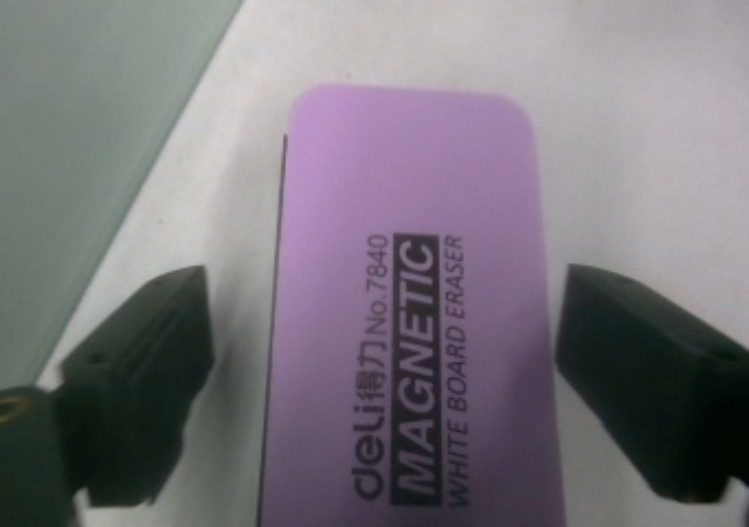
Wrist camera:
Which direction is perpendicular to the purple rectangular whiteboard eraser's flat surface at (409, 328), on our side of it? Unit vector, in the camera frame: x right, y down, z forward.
(0.16, -0.26, -0.95)
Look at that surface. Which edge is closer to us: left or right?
the left edge
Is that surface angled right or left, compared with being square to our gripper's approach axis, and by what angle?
6 degrees right
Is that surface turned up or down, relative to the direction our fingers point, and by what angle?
33 degrees up
